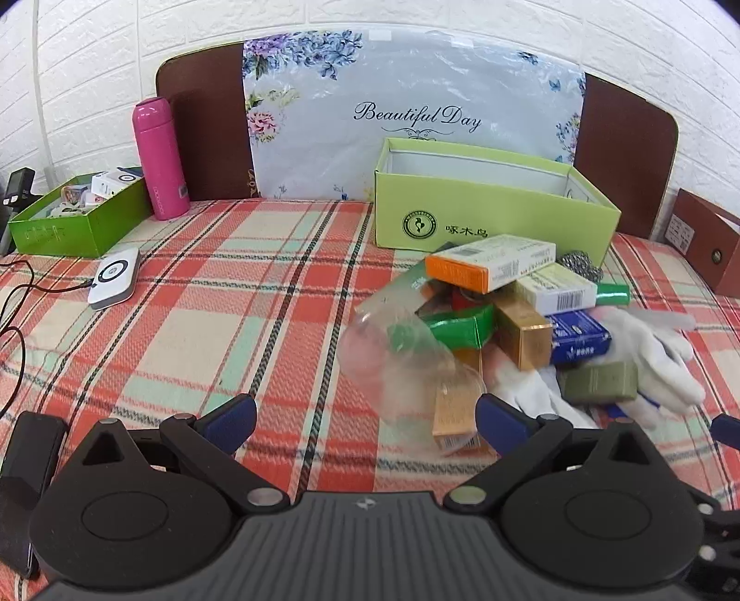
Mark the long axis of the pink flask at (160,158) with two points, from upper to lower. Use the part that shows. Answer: (149,98) and (174,217)
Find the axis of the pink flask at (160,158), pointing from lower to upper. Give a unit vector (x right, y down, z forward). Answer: (0.02, -0.76, -0.65)
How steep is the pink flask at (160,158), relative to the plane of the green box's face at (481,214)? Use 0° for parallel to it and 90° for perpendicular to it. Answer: 1°
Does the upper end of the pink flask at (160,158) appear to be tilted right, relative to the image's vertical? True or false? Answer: false
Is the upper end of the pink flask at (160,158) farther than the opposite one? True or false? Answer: false
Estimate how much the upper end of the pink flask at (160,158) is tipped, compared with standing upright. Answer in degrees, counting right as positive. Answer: 0
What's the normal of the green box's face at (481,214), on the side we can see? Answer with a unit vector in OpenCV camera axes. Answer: (-0.11, 0.65, -0.75)
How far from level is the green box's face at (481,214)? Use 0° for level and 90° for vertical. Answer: 89°
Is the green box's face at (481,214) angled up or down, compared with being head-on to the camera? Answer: down
